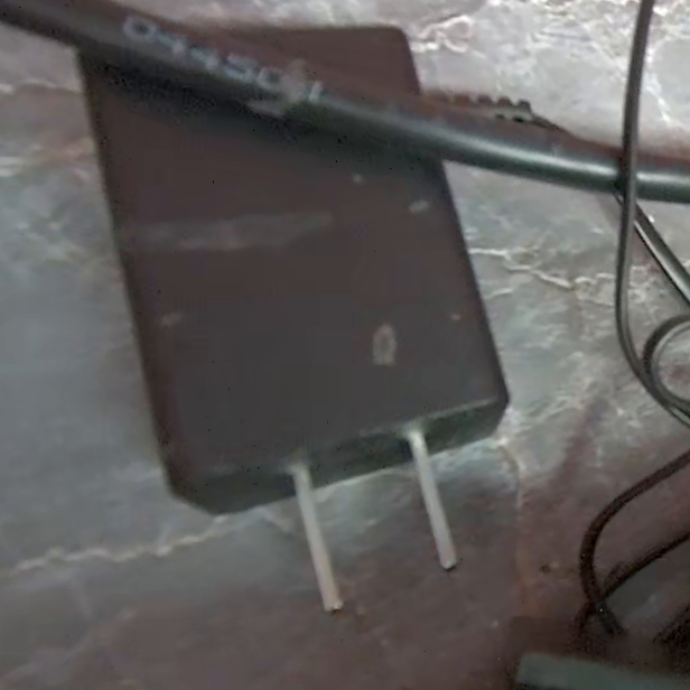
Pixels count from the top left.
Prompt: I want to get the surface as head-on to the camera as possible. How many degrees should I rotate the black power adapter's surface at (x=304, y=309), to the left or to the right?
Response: turn it right by 6°

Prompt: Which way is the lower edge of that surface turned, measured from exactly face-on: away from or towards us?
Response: towards

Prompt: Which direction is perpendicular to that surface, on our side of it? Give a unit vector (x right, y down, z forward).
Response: x=-0.07, y=-0.28, z=-0.96

